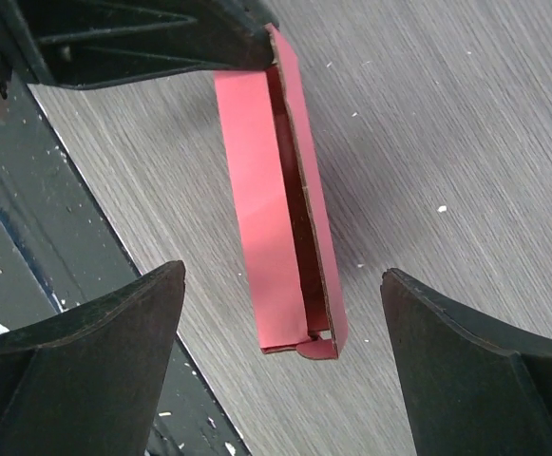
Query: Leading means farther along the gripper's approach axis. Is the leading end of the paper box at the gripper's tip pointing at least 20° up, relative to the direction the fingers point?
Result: Yes.
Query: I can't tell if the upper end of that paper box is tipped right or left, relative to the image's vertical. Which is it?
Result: Left.
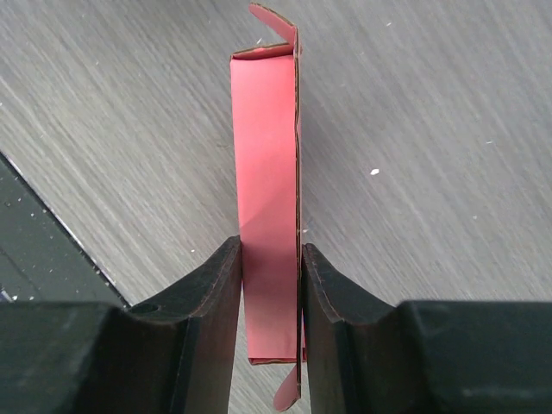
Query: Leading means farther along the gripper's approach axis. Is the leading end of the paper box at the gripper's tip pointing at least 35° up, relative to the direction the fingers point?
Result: Yes.
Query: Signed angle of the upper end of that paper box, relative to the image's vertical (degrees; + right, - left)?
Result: -2
